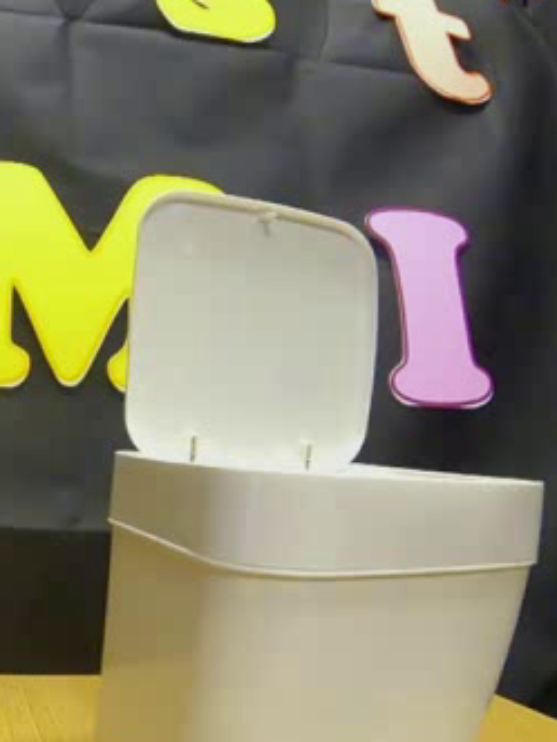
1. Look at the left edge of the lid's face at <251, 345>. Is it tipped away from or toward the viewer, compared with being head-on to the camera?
toward the viewer
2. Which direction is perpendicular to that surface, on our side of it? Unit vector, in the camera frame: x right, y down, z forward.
[0.50, -0.04, -0.86]
